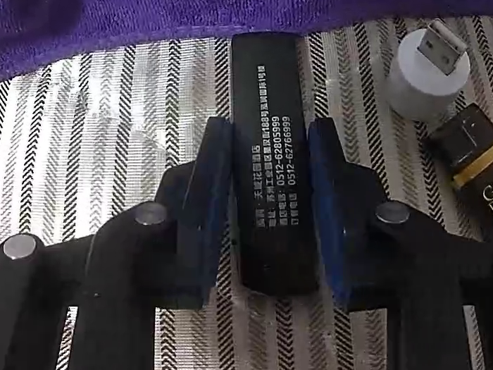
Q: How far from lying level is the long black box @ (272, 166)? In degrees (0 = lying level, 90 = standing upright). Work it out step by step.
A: Ends: lower (280, 298); upper (264, 32)
Axis, upper to lower (right, down, forward): [0.04, 0.98, -0.20]
Up: [-0.05, -0.18, -0.98]
Result: 1 degree
